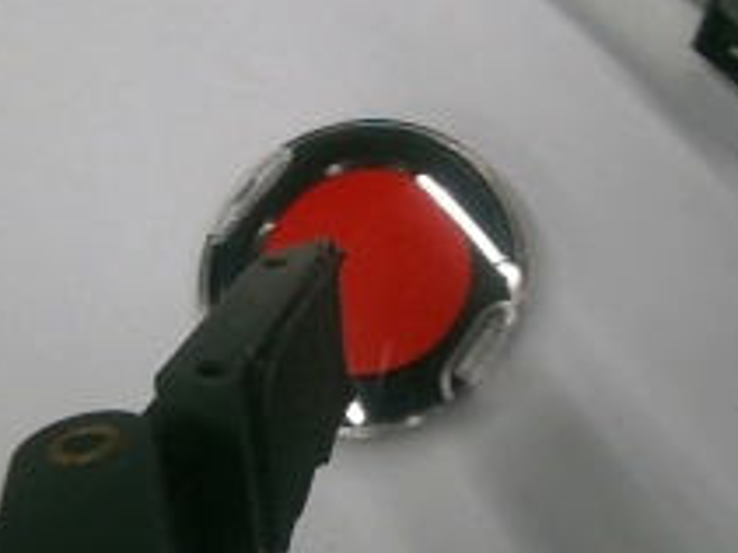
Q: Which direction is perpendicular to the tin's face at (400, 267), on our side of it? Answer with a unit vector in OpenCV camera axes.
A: x=-0.20, y=-0.28, z=-0.94
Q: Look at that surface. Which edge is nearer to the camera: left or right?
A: right
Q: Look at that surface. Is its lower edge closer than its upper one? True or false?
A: true
